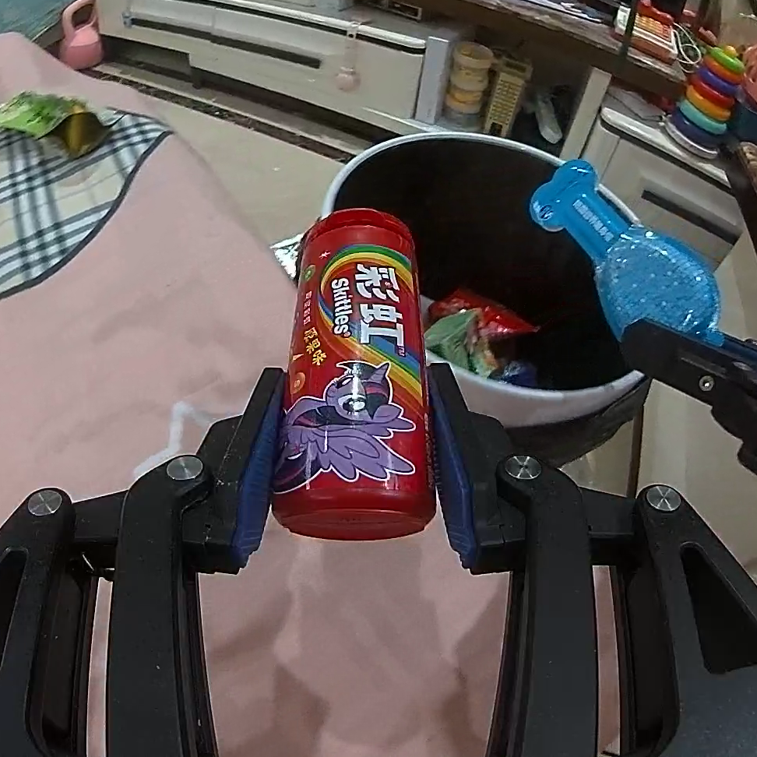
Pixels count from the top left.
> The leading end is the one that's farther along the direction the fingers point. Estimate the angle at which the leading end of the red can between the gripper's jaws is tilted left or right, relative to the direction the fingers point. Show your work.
Ends: upper x=359, y=208; lower x=353, y=539
Axis, lower to upper (right, down, forward): [-0.01, -0.86, 0.51]
Fingers: [-0.06, -0.50, 0.87]
Result: 2° right
